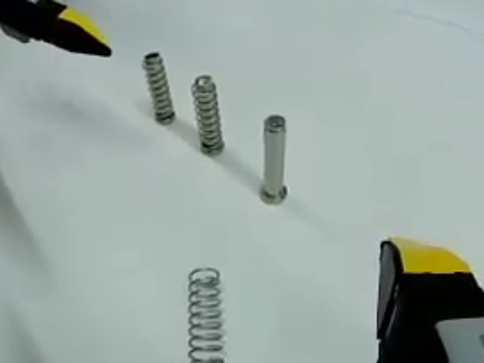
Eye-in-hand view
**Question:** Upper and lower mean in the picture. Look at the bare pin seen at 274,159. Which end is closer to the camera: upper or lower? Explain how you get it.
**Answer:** Ends: lower 272,203; upper 275,115
Axis, upper to lower (right, down, forward): [0.04, 0.66, 0.75]
Result: Upper.

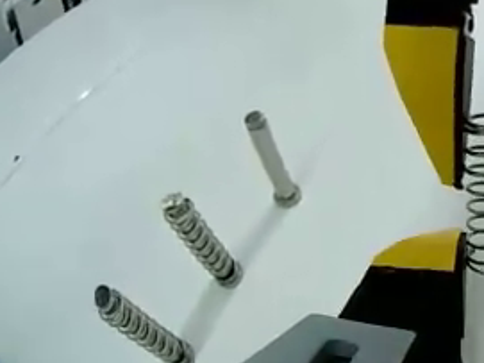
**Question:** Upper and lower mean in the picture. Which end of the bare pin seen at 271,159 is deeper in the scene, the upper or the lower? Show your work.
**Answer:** Ends: upper 251,111; lower 293,205
Axis, lower to upper (right, down, forward): [-0.37, -0.66, -0.65]
Result: Lower.

